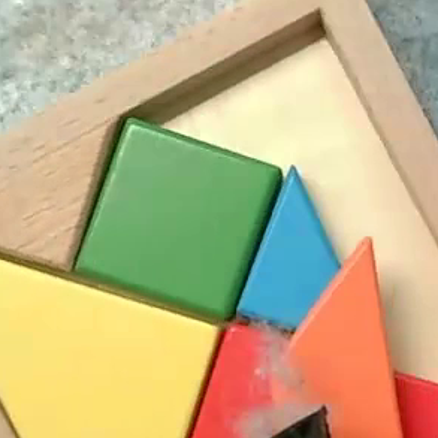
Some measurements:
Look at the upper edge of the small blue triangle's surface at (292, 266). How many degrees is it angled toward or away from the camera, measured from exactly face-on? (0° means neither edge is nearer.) away by 6°
